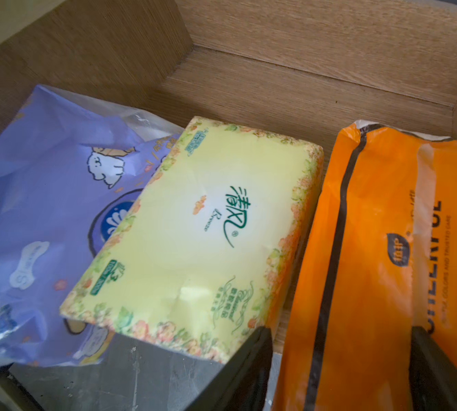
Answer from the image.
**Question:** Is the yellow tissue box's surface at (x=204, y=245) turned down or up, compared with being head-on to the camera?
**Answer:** Up.

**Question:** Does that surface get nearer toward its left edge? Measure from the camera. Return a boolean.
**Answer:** False

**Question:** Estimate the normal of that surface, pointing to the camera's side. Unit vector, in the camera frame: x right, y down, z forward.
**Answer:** [-0.31, -0.45, -0.84]

